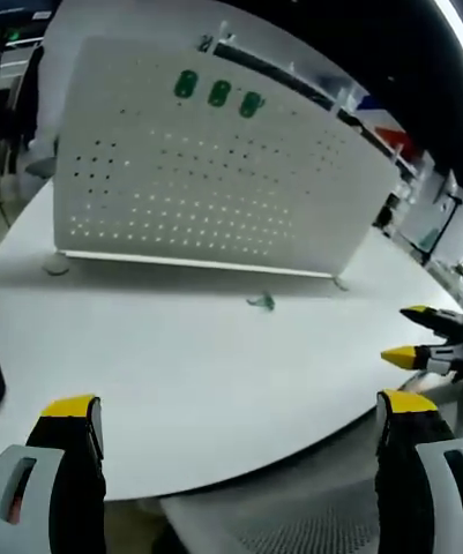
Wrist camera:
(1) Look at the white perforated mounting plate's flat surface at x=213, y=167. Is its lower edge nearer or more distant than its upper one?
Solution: more distant
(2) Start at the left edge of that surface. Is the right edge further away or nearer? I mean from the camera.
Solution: further away
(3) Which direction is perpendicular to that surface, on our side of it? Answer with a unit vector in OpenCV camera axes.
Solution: (0.32, 0.64, -0.70)
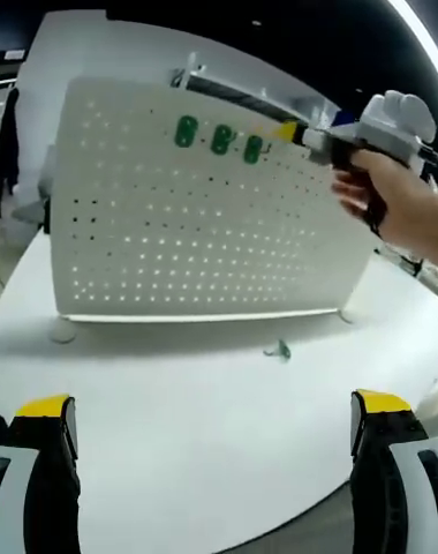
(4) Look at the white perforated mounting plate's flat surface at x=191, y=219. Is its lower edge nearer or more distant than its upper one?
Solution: more distant
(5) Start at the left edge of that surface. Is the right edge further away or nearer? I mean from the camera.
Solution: further away
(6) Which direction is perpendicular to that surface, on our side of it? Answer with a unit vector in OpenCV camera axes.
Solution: (0.36, 0.52, -0.77)
